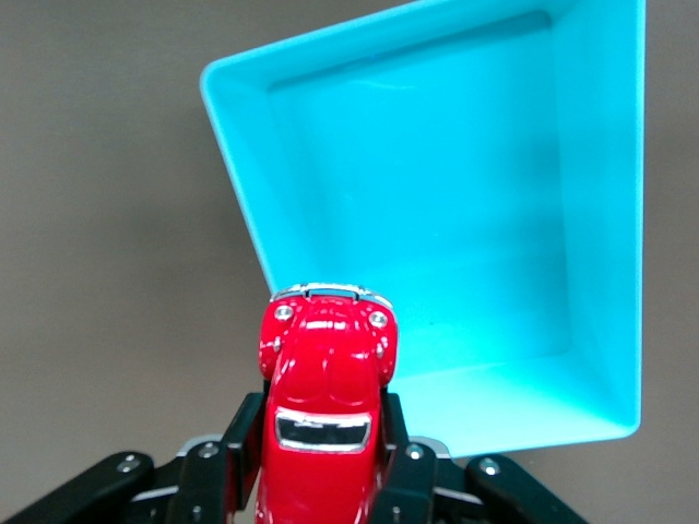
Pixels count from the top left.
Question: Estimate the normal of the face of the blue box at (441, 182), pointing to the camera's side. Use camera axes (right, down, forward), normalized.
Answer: [-0.05, 0.38, -0.92]

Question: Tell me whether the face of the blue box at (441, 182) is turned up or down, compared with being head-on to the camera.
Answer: Down

